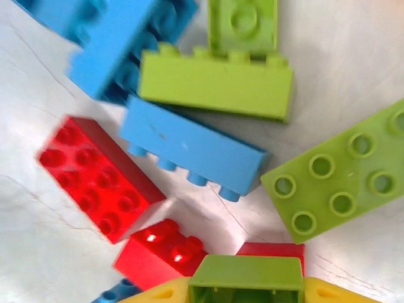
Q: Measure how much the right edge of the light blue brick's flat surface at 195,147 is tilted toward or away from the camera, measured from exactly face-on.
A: toward the camera by 22 degrees
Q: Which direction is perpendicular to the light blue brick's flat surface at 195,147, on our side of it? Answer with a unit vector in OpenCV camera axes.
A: x=-0.35, y=0.01, z=-0.94
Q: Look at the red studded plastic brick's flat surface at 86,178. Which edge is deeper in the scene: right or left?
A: the left edge
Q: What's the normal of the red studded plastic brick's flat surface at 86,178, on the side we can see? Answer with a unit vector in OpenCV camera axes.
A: x=-0.31, y=-0.01, z=-0.95
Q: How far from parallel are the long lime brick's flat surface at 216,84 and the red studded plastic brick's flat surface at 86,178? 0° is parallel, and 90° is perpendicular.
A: 3 degrees
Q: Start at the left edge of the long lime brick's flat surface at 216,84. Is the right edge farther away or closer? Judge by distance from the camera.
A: closer
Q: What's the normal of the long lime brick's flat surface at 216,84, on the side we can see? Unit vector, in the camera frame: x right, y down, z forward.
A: x=-0.36, y=-0.01, z=-0.93
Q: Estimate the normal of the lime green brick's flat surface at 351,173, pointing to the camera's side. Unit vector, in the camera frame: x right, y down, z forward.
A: x=-0.35, y=-0.02, z=-0.94
